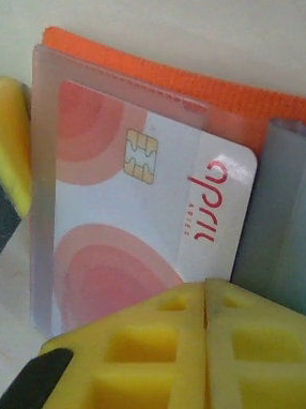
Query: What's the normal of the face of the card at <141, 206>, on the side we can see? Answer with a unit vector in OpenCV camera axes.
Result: [-0.62, 0.33, -0.71]
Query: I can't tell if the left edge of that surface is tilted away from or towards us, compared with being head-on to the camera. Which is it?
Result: away from us
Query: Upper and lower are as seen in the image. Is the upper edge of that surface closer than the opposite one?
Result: yep
